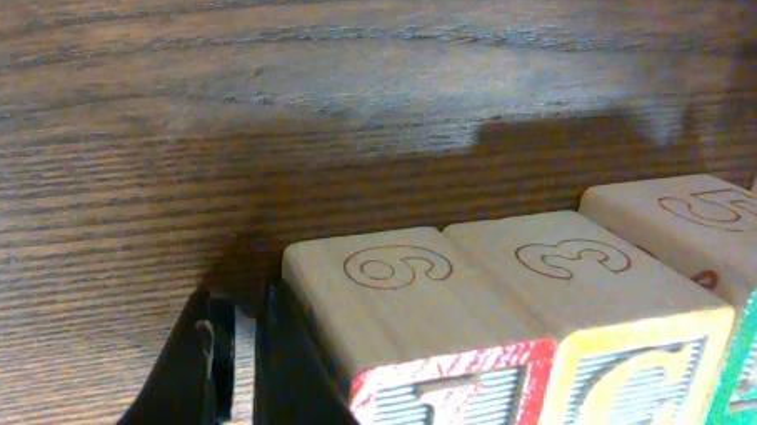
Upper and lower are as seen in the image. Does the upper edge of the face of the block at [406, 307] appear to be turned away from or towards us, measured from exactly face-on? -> Away from us.
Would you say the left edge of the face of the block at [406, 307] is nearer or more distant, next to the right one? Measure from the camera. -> Nearer.
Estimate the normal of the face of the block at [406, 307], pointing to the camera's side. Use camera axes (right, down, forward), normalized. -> x=0.11, y=-0.85, z=-0.52
